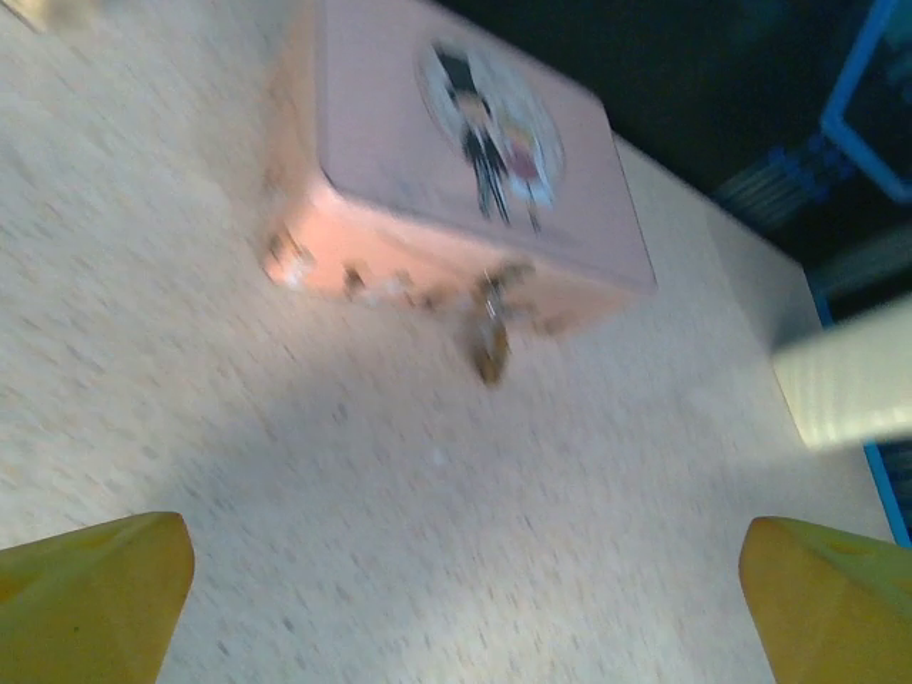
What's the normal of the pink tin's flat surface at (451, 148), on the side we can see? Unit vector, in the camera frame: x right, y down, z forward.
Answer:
[0.57, -0.37, -0.73]
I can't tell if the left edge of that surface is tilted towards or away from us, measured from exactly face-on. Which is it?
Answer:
towards
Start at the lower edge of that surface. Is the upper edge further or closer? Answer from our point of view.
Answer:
further
